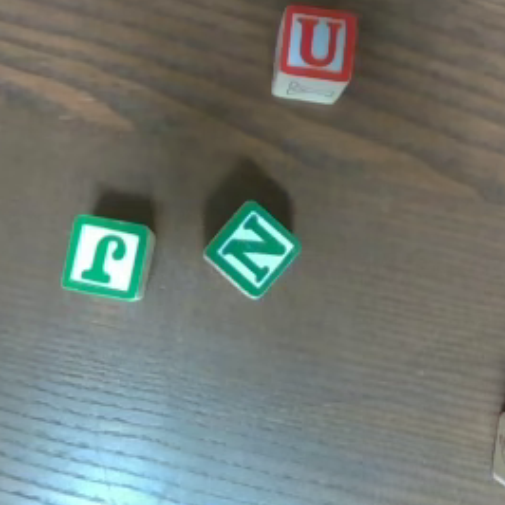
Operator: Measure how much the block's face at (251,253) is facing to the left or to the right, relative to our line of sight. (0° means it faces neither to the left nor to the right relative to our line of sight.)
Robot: 4° to the right
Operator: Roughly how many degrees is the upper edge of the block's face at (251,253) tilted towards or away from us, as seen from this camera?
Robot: 3° away from us
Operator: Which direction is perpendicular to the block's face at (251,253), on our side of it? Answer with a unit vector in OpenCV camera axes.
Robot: x=0.07, y=-0.06, z=-1.00
